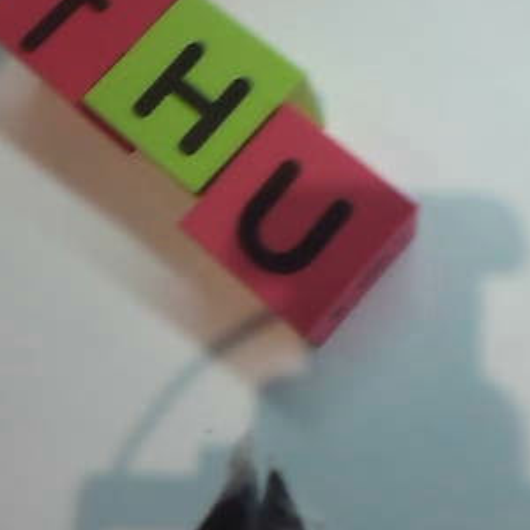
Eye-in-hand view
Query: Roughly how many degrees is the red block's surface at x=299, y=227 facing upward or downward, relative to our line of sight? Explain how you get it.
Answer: Normal (right, down, forward): (-0.19, -0.18, -0.96)
Result: Up by 13 degrees.
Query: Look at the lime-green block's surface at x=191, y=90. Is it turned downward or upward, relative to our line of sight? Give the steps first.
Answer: Normal (right, down, forward): (-0.18, -0.20, -0.96)
Result: Up.
